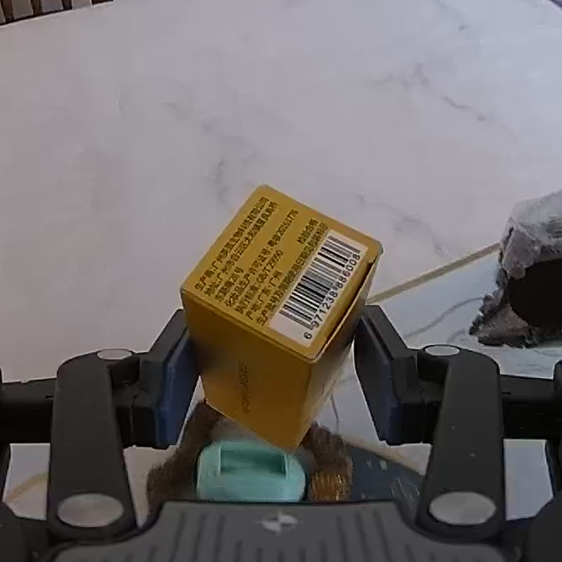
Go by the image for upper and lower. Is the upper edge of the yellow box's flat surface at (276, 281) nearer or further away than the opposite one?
further away
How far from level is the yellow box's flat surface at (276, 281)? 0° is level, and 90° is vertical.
6°
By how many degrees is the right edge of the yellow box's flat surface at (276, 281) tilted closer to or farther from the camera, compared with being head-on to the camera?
6° farther
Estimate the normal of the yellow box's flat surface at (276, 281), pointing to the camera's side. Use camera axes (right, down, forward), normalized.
[0.09, -0.49, -0.87]
